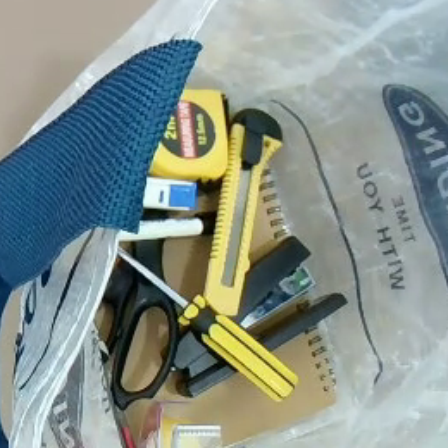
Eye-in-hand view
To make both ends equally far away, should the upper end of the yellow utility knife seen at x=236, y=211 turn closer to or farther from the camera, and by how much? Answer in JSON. {"turn": "closer", "degrees": 15}
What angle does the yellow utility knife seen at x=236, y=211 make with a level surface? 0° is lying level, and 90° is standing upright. 0°
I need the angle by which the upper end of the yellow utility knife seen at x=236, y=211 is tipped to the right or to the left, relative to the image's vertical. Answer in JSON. {"direction": "right", "degrees": 9}
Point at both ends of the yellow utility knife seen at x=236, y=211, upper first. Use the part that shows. x=252, y=109 and x=218, y=314
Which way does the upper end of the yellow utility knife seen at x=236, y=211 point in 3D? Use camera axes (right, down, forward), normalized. [0.17, -0.96, 0.23]
